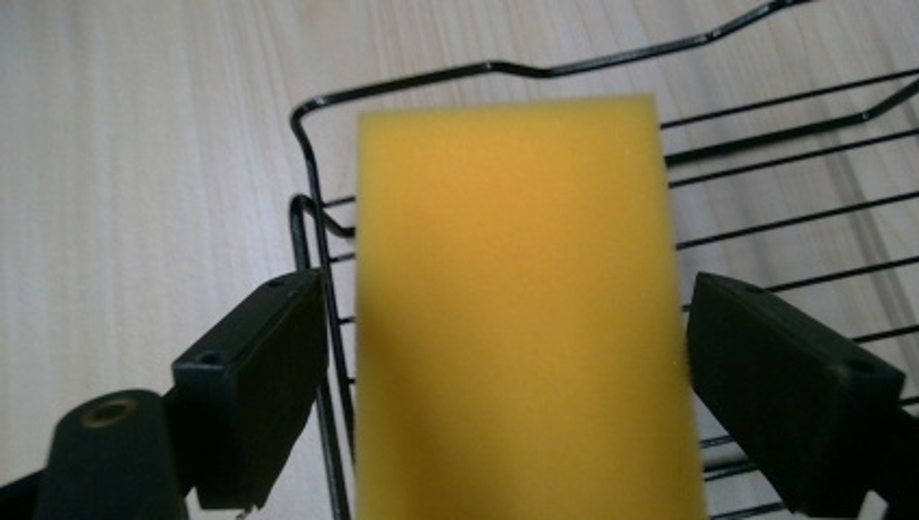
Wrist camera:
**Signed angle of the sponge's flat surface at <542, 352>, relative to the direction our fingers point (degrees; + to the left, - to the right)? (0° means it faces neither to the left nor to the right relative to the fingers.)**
5

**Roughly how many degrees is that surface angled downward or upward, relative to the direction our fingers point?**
upward by 23 deg

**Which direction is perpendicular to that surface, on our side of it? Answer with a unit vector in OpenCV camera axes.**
[-0.06, -0.10, -0.99]

